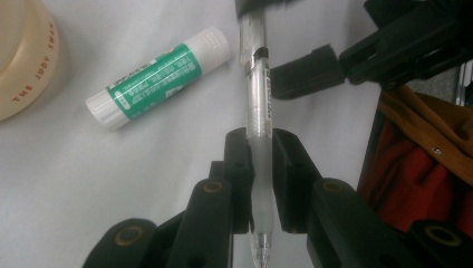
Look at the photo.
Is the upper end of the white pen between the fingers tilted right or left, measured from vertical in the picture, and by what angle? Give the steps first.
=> Ends: upper (255, 10); lower (264, 267)
Result: 2° left.
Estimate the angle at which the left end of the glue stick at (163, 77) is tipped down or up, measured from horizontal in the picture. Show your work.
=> Ends: left (96, 119); right (225, 37)
Result: 33° down.
